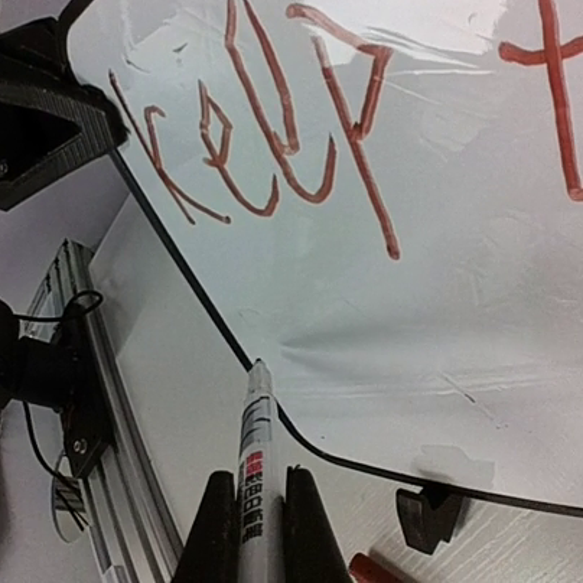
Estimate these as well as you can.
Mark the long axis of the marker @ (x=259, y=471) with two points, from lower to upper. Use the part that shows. (x=260, y=582) and (x=259, y=361)
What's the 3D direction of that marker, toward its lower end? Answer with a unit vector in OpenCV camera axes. (0.07, 0.19, -0.98)
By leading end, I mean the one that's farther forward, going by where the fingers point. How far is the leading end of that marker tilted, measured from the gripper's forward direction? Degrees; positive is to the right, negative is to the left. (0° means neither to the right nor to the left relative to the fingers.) -1
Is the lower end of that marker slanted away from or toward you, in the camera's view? Toward.
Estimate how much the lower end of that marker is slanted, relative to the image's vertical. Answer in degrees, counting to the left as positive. 0
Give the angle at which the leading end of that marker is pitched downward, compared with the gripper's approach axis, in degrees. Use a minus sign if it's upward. 22
